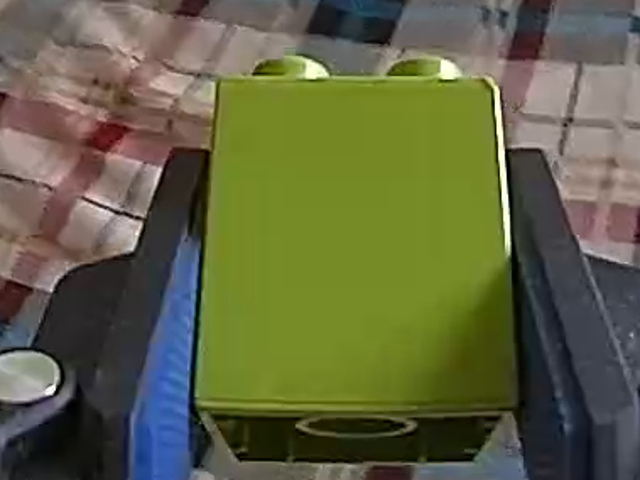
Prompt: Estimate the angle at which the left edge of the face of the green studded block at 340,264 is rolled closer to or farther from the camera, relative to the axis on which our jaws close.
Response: Farther by 2 degrees

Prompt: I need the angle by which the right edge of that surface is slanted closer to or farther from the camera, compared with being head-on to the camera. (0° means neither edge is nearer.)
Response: Closer by 3 degrees

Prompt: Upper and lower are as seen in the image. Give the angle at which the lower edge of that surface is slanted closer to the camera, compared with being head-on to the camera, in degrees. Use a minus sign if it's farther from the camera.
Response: 18

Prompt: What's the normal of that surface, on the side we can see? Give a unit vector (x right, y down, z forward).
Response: x=-0.06, y=-0.33, z=-0.94

